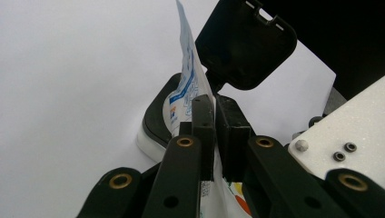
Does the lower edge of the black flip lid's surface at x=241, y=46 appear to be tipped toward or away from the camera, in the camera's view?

Away.

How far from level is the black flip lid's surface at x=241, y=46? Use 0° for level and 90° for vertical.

76 deg.

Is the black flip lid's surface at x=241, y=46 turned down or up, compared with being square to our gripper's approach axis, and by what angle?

23 deg down.

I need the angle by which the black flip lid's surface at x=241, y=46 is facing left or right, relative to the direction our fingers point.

23 deg left.

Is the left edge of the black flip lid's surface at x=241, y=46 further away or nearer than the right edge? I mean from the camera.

Further away.

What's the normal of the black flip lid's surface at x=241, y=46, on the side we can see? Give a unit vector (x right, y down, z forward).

[-0.37, 0.60, -0.70]

